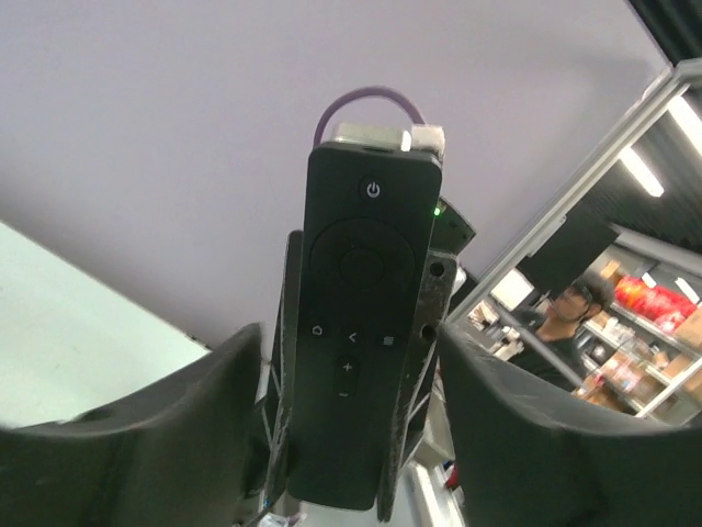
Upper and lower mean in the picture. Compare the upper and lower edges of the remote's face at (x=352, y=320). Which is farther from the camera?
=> The lower edge.
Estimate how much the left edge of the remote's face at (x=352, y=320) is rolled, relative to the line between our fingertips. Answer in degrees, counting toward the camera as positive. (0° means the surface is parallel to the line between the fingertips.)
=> -5
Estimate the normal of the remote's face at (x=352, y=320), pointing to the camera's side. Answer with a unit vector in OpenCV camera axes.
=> (-0.10, 0.41, -0.90)
